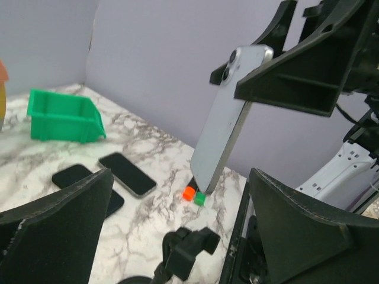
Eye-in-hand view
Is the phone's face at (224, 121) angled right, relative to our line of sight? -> no
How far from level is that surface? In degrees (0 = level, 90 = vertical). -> 90°
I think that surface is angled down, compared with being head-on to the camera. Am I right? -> no
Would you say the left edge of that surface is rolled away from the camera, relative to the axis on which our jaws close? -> yes
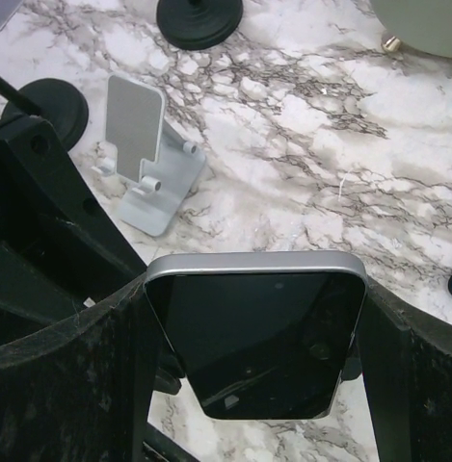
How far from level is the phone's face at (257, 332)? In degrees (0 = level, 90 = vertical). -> 59°
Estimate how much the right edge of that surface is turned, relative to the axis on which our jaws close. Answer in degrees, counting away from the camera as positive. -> 1
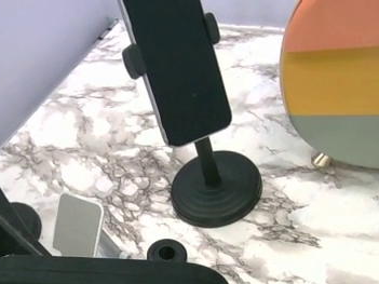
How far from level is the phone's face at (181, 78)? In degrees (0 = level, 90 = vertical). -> 59°
